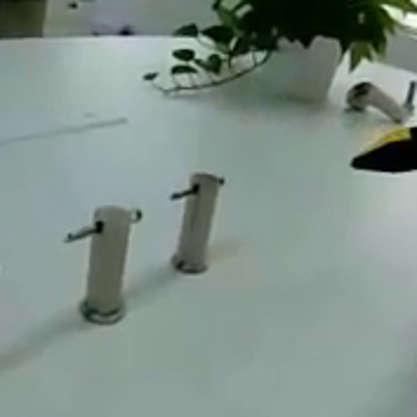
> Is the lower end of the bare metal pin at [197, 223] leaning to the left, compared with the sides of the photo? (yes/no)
Yes.
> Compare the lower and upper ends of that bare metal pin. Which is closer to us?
The upper end.
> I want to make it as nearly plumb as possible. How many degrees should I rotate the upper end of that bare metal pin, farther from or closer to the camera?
Turn it closer to the camera by 3°.
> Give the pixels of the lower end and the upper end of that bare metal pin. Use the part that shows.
[188, 273] and [206, 173]
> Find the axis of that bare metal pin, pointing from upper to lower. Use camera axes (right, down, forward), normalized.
x=-0.16, y=0.91, z=0.38
